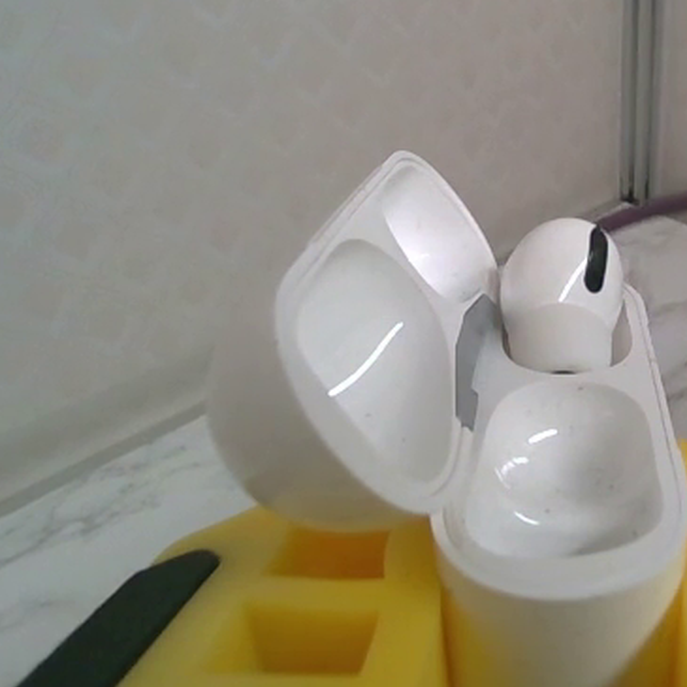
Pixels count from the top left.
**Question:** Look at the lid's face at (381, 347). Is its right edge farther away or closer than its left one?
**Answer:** farther away

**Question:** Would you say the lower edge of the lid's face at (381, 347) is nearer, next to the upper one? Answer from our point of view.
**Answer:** yes

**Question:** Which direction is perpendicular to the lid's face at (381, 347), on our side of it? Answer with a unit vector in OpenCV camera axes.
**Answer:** x=0.66, y=-0.51, z=-0.55

